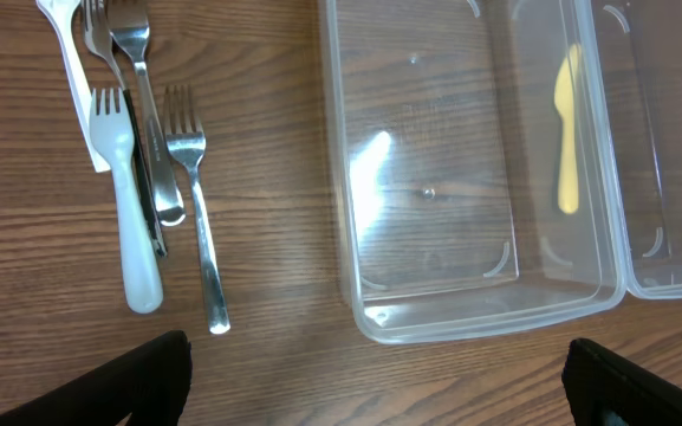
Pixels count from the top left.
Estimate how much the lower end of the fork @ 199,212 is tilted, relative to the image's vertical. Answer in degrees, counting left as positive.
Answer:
-10
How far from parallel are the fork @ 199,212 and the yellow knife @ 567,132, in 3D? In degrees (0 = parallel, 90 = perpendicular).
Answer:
12°.
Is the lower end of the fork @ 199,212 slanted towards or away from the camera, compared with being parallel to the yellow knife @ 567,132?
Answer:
Towards.
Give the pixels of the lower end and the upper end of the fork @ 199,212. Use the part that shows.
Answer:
221,333 and 177,86
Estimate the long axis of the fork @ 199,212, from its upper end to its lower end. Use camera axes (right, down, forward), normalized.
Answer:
(0.19, 0.98, -0.06)
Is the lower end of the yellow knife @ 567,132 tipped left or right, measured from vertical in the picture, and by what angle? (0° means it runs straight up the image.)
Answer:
1° right.
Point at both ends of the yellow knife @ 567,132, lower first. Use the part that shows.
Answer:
569,213 and 565,46
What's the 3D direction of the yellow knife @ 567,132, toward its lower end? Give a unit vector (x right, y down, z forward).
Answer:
(0.10, 0.99, 0.13)
